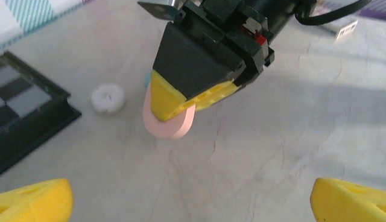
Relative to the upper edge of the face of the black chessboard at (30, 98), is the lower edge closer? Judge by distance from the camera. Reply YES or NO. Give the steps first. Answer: Normal (right, down, forward): x=-0.02, y=-0.66, z=-0.75
Result: YES
